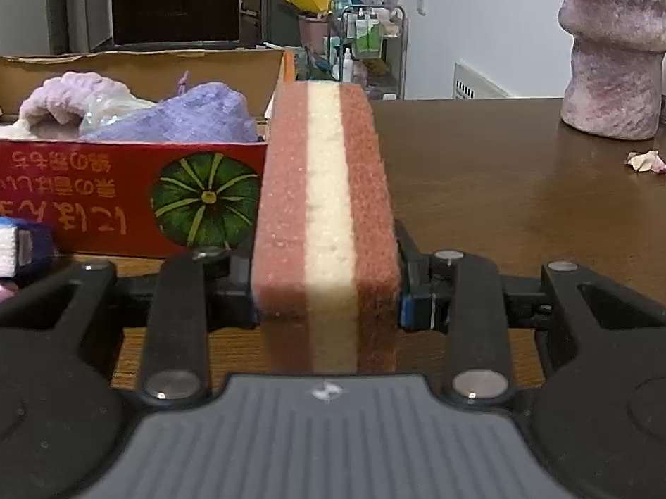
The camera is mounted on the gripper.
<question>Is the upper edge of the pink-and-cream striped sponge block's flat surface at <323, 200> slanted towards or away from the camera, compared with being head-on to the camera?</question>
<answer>away</answer>
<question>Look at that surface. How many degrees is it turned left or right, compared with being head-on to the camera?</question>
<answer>0 degrees</answer>
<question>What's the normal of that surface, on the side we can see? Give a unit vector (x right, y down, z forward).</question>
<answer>(0.01, -0.72, -0.69)</answer>
